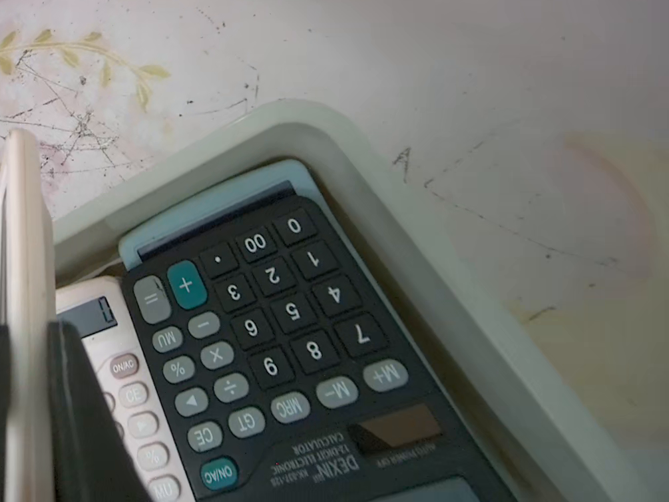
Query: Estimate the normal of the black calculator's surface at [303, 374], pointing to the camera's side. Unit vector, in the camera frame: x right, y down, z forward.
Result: x=0.05, y=-0.17, z=-0.98
